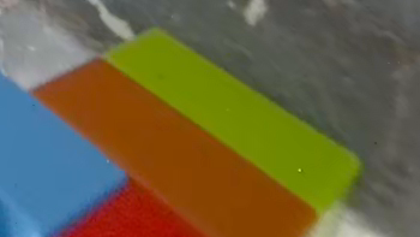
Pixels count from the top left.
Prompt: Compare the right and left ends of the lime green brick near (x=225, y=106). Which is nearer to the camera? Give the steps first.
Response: Ends: right (x=350, y=192); left (x=118, y=33)
Axis, left to right (right, down, forward): x=0.84, y=0.51, z=-0.18
Result: Right.

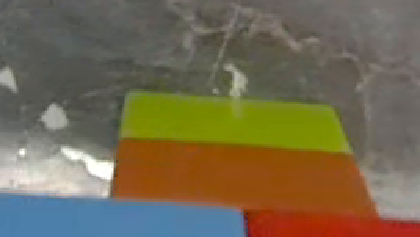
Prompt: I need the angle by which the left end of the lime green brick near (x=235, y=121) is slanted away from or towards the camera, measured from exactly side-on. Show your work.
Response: Ends: left (x=121, y=113); right (x=350, y=130)
Axis, right to left (right, down, forward): x=-1.00, y=-0.06, z=0.02
Result: 0 deg.

